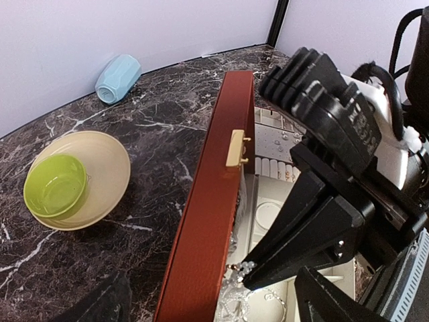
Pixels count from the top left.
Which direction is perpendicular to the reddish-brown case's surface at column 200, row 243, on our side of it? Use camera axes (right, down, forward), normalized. [-0.10, -0.63, -0.77]
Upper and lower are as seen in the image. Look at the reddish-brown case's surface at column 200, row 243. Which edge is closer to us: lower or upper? the lower edge
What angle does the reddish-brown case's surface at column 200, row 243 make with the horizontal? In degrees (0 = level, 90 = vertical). 14 degrees
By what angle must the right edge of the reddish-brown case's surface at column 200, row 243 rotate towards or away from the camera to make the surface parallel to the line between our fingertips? turn it 5 degrees away from the camera
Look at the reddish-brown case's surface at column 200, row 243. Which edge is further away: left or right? the left edge
